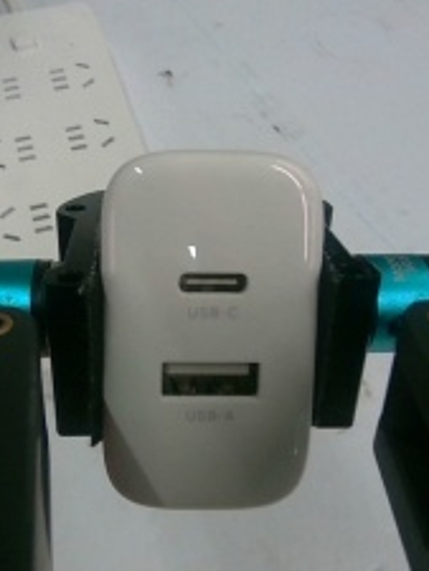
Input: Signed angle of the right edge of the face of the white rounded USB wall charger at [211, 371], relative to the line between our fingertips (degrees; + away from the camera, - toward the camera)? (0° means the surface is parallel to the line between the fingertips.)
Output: -2
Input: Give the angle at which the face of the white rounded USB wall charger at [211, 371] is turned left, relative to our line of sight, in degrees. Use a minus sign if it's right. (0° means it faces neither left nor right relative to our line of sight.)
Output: -5
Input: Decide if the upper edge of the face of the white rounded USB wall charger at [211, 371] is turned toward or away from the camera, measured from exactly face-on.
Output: toward
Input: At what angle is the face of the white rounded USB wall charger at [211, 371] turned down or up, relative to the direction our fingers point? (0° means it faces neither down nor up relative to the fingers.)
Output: up by 13°
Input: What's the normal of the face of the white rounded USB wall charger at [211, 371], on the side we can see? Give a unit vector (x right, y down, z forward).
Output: (0.09, 0.12, -0.99)
